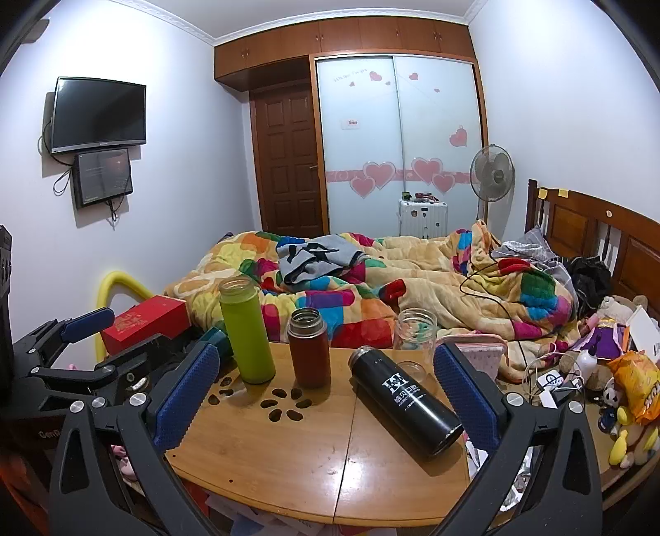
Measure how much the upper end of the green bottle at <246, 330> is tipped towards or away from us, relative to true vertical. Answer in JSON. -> {"direction": "away", "degrees": 2}
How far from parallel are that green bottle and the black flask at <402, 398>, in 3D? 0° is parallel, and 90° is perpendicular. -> 87 degrees
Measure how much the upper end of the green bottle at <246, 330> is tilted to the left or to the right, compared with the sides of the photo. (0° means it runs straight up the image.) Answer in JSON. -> {"direction": "left", "degrees": 14}
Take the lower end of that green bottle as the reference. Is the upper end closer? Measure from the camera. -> Yes
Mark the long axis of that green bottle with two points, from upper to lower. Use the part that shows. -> <234, 276> and <261, 383>
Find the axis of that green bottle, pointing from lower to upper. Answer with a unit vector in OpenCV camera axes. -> [-0.07, -0.95, -0.31]
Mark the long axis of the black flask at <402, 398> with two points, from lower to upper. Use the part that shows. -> <450, 445> and <355, 350>
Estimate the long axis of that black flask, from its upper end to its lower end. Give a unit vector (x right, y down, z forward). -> [0.44, 0.31, -0.84]
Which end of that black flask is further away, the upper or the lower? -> The upper end
